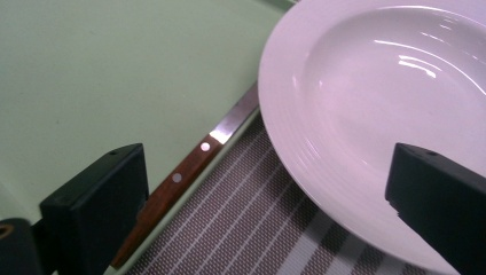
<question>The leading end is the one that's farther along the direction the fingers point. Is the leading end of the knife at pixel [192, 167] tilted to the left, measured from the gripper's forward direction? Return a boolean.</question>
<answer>False</answer>
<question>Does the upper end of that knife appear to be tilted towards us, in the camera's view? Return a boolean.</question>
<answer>False</answer>
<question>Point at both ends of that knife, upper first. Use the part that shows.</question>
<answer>[260, 87] and [110, 264]</answer>
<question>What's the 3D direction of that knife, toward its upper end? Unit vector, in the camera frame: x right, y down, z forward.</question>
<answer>[0.58, -0.73, 0.36]</answer>
